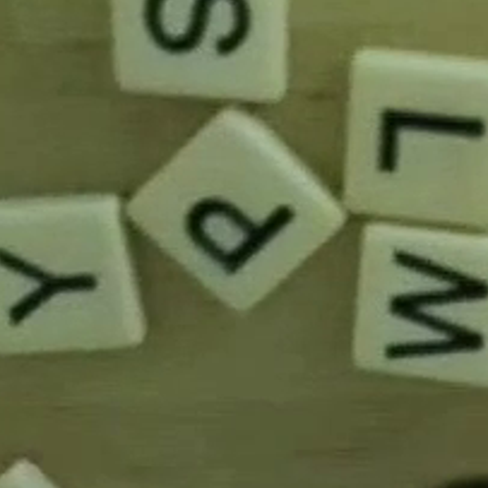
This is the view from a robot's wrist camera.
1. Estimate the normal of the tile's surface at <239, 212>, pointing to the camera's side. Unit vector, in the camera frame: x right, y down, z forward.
x=-0.19, y=0.40, z=-0.90
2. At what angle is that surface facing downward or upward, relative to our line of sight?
23 deg down
